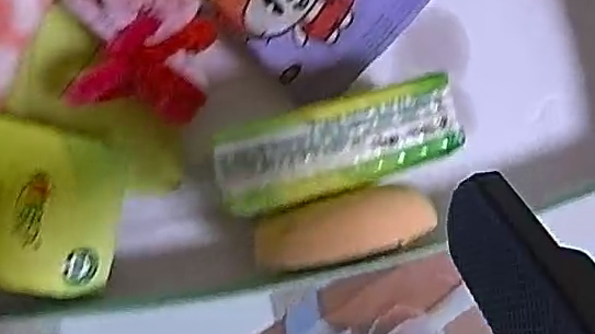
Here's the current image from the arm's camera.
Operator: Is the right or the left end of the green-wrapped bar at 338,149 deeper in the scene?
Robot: Right
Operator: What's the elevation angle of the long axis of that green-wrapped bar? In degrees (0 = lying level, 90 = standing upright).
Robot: 1°
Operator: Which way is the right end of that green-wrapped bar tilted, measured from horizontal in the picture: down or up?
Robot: Up
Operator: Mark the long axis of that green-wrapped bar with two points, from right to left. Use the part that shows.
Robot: 458,108 and 215,186
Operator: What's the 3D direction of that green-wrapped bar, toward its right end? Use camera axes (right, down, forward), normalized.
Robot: (0.95, -0.29, 0.09)
